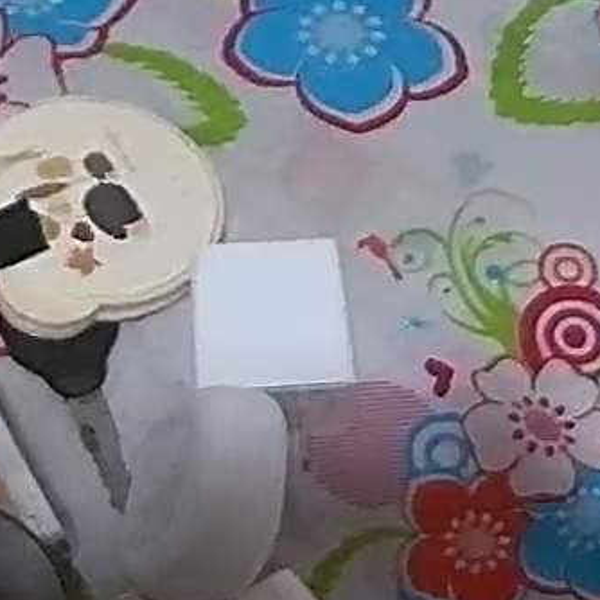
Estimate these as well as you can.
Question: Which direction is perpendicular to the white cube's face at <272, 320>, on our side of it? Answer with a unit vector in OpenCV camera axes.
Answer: [0.04, -0.56, -0.83]

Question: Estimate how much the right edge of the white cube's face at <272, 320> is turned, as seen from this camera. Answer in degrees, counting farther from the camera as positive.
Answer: 2

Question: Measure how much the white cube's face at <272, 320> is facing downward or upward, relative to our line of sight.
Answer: 33 degrees up

